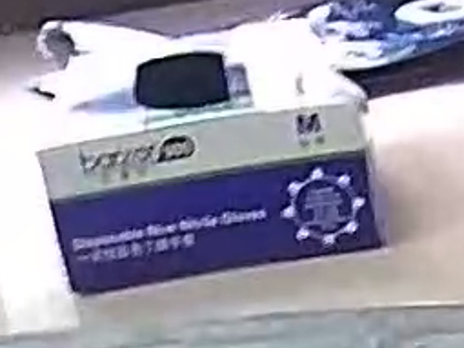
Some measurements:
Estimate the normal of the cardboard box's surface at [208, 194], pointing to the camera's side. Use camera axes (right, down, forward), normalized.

x=0.02, y=0.19, z=-0.98

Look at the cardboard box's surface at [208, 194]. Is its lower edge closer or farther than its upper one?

farther

